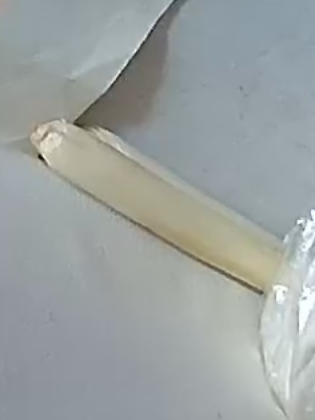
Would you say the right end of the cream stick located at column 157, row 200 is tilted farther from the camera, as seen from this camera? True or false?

true

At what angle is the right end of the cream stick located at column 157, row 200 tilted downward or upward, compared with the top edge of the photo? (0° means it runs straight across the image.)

downward by 31 deg

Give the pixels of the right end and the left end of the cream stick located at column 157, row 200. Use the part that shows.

column 277, row 277 and column 32, row 132

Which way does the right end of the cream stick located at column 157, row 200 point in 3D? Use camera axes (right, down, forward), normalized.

[0.79, 0.44, 0.42]

